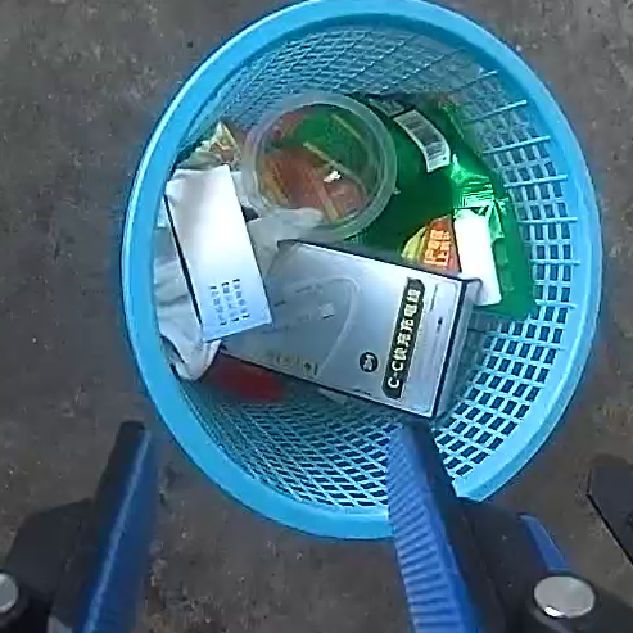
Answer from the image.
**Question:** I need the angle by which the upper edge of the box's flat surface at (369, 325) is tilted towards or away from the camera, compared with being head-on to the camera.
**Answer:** 4 deg towards the camera

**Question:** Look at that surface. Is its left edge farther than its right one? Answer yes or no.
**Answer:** yes

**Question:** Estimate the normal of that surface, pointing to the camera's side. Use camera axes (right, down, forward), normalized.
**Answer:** x=-0.38, y=0.05, z=-0.93

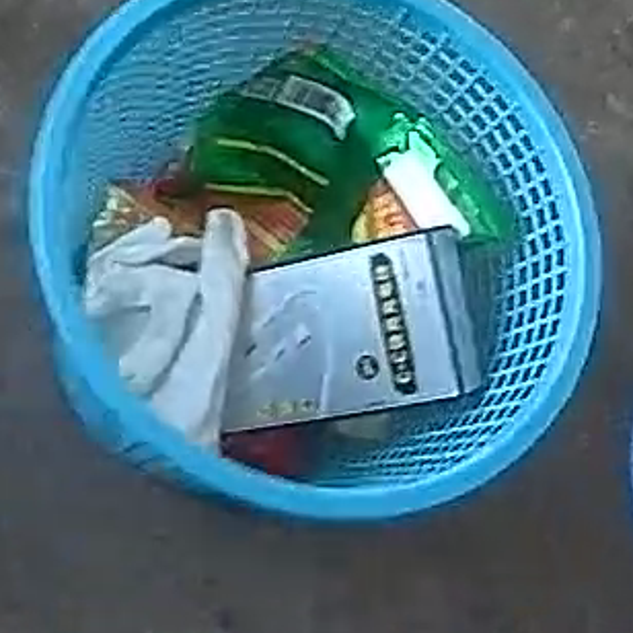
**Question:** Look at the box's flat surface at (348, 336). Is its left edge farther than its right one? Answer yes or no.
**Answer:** yes

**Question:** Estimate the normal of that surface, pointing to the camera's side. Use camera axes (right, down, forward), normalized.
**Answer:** x=-0.45, y=0.02, z=-0.89

